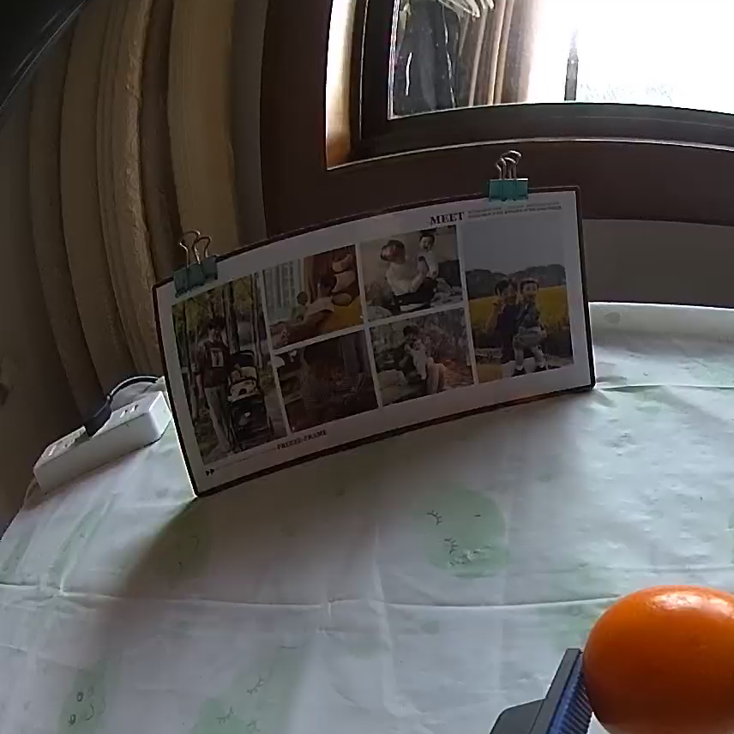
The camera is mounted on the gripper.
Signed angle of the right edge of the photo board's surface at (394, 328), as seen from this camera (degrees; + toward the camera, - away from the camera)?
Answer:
0
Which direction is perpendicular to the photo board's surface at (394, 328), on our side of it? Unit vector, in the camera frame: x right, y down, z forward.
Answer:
(-0.05, 0.09, -0.99)
